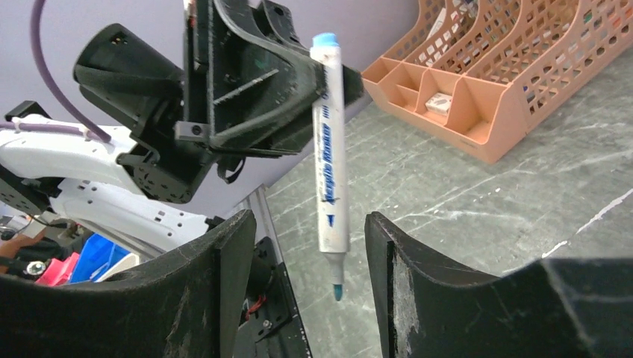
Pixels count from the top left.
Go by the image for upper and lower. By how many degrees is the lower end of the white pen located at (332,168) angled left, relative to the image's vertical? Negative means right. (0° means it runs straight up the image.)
-1
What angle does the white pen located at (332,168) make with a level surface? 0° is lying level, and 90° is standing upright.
37 deg
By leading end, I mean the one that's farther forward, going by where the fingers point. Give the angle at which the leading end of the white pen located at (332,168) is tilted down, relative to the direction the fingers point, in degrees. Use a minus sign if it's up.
-37
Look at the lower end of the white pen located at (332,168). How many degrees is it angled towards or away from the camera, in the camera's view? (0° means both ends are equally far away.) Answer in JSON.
{"direction": "towards", "degrees": 6}
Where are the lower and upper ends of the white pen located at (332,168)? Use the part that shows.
(334,300) and (330,32)
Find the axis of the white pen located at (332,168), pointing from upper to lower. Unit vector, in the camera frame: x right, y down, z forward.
(0.01, 1.00, -0.05)
